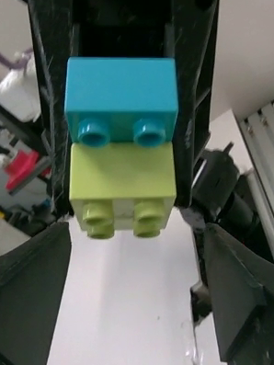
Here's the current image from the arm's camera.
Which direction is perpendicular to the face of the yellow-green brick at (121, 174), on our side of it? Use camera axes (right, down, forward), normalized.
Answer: [-0.03, -0.35, -0.94]
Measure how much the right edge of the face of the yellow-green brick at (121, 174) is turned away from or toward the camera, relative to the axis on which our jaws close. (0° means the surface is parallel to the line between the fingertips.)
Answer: 1 degree away from the camera
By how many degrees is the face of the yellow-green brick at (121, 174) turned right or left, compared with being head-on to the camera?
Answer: 4 degrees left
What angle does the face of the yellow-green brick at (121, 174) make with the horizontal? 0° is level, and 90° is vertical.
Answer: 49 degrees
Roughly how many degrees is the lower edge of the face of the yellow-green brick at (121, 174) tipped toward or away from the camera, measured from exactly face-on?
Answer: 22 degrees toward the camera
